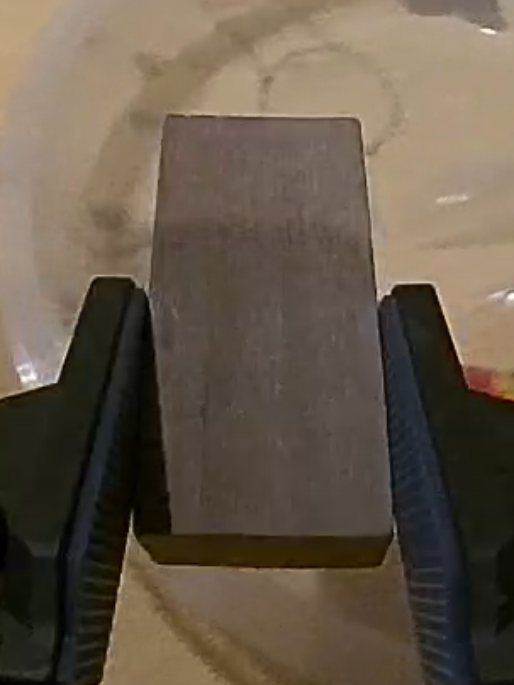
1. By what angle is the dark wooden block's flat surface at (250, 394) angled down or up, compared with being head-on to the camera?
23° up
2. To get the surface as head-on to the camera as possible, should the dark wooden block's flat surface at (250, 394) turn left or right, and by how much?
Turn it 2° left
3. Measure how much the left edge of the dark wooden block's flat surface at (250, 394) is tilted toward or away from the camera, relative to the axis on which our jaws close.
1° toward
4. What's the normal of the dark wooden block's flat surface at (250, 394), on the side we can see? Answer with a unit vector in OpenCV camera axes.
(0.03, -0.44, -0.90)
